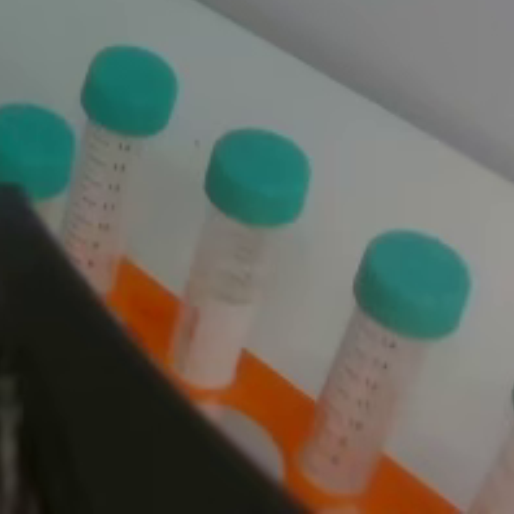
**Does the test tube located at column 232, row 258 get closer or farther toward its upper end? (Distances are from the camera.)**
closer

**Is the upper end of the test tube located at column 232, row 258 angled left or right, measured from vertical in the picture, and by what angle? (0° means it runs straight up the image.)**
right by 16 degrees

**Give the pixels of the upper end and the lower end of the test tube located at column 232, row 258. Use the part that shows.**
column 268, row 131 and column 196, row 389

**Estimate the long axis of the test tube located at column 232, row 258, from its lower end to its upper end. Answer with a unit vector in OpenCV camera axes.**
(0.17, -0.54, -0.83)

